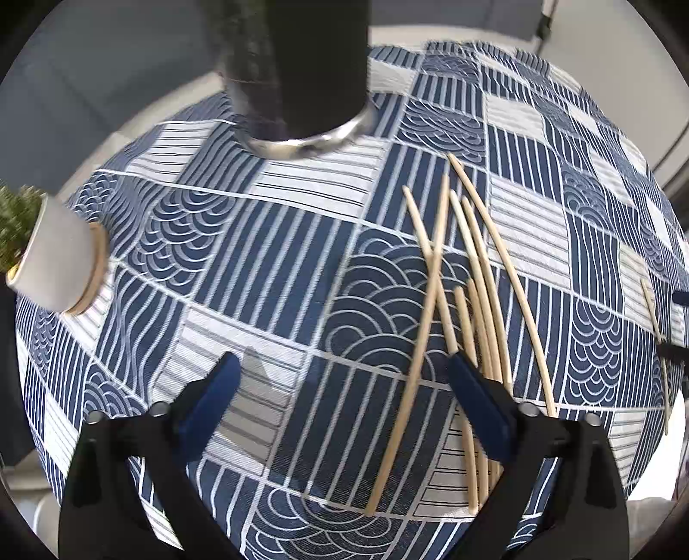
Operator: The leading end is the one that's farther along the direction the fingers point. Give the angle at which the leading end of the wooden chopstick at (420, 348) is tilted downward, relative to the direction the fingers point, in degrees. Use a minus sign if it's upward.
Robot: -56
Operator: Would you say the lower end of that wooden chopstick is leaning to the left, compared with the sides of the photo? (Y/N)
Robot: Y
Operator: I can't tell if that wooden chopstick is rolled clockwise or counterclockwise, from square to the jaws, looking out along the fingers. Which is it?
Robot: CW
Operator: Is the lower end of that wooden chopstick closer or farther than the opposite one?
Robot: Closer
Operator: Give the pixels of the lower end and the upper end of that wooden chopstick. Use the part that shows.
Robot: (367, 514) and (445, 174)
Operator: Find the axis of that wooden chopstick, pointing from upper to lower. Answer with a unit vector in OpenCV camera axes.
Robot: (-0.27, 0.91, -0.32)
